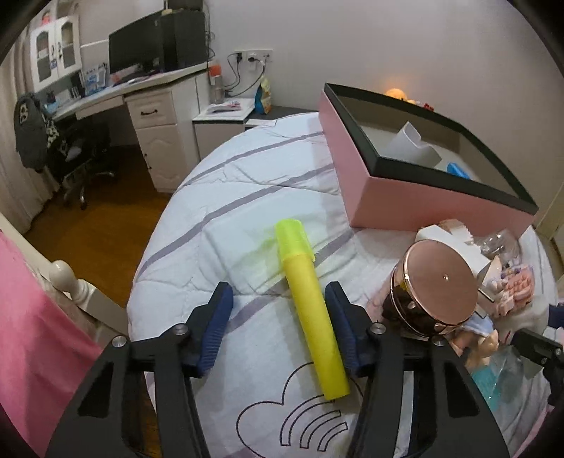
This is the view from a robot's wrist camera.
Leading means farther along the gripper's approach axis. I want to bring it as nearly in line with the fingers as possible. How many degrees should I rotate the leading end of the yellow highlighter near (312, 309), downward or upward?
turn it down by 39°

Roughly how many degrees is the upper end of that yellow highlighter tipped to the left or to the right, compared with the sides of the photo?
left by 16°

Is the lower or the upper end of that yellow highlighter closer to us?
lower

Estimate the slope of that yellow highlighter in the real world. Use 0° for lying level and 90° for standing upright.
5°

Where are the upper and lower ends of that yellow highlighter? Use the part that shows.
(285, 219) and (336, 398)

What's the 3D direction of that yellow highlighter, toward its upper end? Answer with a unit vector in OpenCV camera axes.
x=-0.22, y=-0.79, z=0.57

